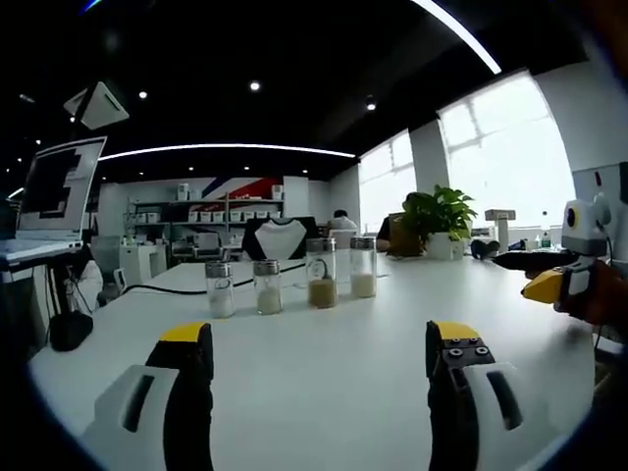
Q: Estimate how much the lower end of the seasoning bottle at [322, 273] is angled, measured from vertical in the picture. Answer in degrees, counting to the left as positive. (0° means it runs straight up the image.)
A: -3
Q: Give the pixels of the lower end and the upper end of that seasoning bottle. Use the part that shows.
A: [323, 307] and [320, 239]
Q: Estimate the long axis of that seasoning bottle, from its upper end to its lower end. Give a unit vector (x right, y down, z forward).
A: x=0.04, y=1.00, z=-0.03
